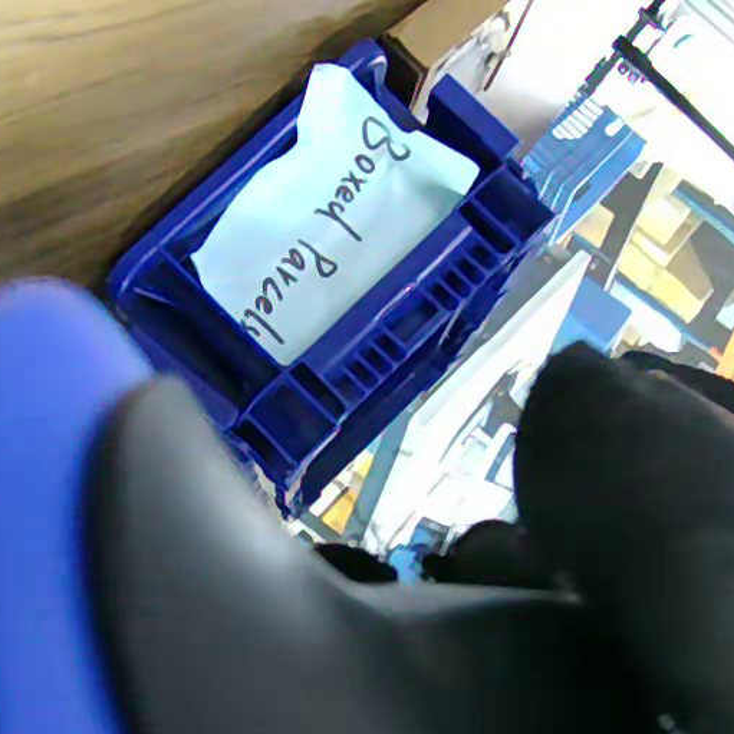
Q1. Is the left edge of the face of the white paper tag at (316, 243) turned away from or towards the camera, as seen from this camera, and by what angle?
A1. 3° towards the camera

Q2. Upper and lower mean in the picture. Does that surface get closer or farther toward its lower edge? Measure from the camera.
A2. Closer

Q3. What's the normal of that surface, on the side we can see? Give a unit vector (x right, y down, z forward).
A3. x=0.12, y=-0.24, z=-0.96

